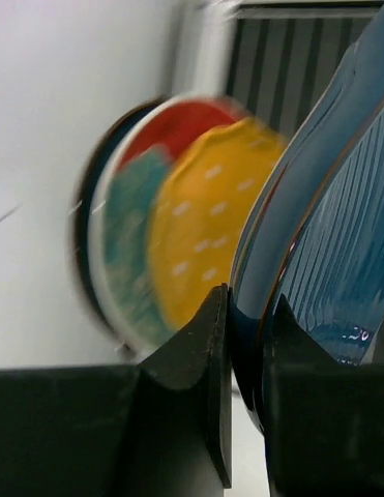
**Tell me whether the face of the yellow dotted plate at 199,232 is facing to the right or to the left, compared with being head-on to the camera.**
To the right

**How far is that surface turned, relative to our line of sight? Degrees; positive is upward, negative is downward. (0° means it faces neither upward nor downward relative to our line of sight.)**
-11

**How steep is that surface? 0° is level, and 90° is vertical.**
76°

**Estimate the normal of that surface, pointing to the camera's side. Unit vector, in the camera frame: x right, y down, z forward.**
x=0.71, y=0.15, z=-0.69

